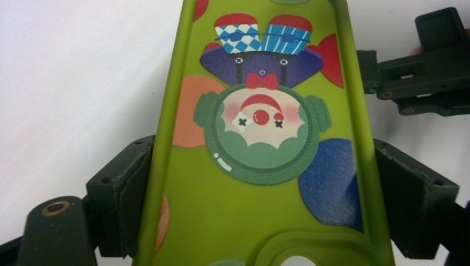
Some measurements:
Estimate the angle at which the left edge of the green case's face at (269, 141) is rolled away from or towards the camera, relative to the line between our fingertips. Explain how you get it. Normal (right, down, forward): [-0.03, -0.39, -0.92]
Line between the fingertips: [1.00, 0.00, 0.00]
Result: 1° away
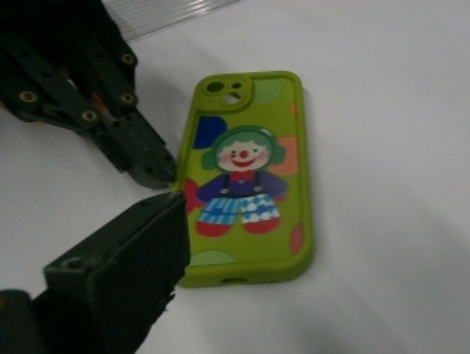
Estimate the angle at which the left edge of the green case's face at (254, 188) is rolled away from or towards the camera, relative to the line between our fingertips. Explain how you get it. Normal (right, down, forward): [-0.21, -0.61, -0.77]
Line between the fingertips: [0.97, 0.01, -0.23]
Result: 2° away
